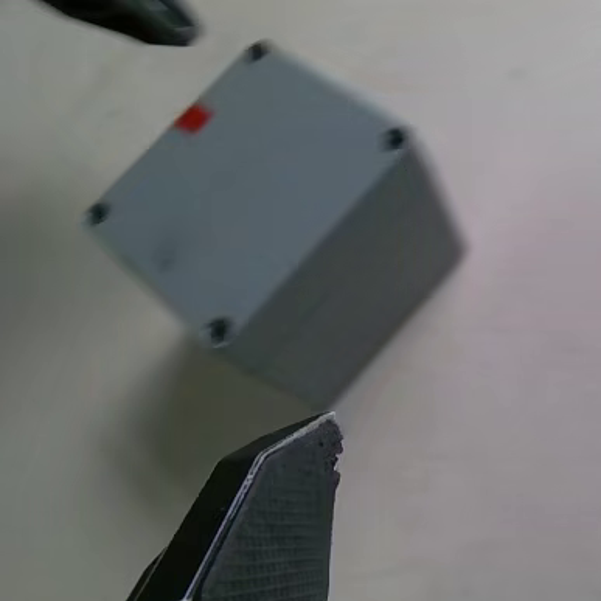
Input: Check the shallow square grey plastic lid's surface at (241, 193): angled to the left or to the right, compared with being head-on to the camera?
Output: Left
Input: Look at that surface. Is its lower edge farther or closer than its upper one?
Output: Closer
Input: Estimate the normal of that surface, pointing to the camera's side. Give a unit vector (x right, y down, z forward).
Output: (-0.46, -0.41, -0.79)
